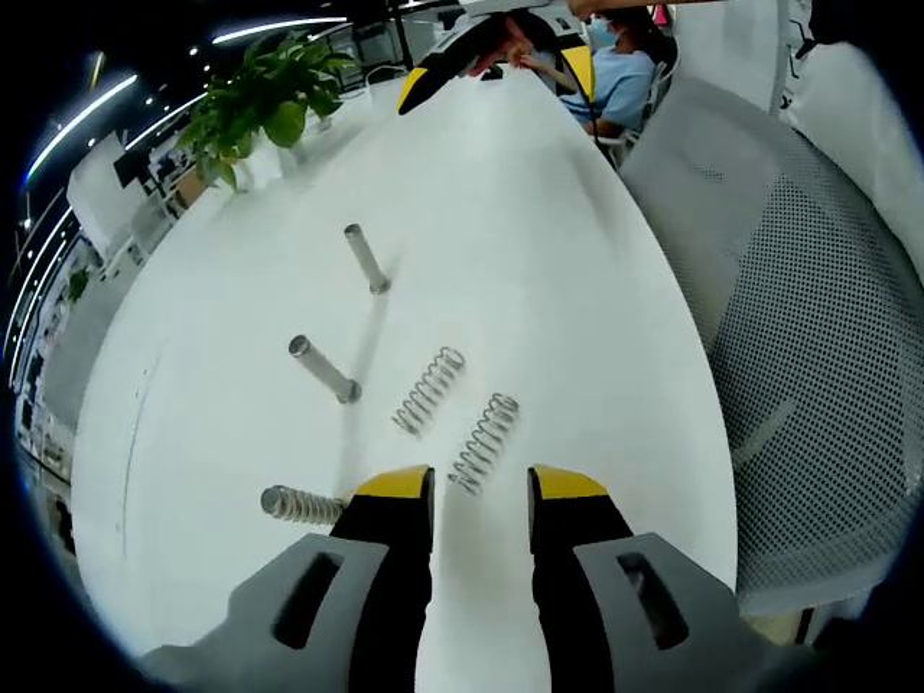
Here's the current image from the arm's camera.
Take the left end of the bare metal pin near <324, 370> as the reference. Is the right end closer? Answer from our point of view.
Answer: no
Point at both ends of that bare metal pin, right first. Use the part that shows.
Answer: <356, 400> and <292, 339>
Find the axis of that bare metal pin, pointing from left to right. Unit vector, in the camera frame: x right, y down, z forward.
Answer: x=0.15, y=0.52, z=0.84
